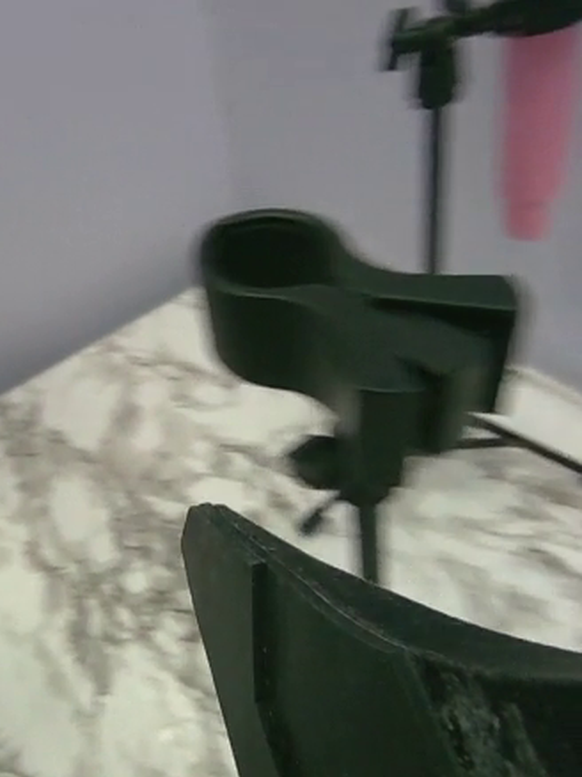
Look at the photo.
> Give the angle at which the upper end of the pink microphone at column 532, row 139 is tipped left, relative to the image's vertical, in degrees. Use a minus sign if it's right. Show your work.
Ends: upper column 535, row 29; lower column 530, row 239
Result: -1
